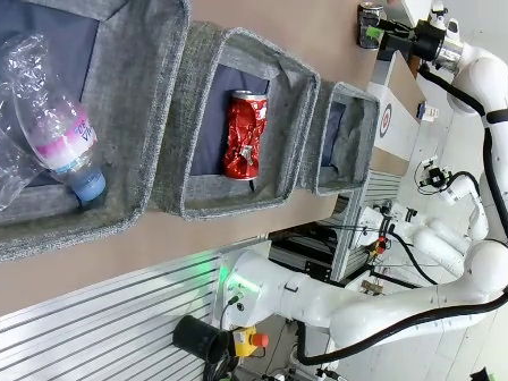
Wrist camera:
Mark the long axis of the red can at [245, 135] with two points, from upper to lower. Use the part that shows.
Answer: [250, 91] and [240, 179]
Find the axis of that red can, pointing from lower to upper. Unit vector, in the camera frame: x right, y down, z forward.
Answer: (0.10, -0.91, -0.40)
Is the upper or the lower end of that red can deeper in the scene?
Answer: lower
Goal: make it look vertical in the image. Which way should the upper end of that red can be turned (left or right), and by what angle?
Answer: turn it left by 7°
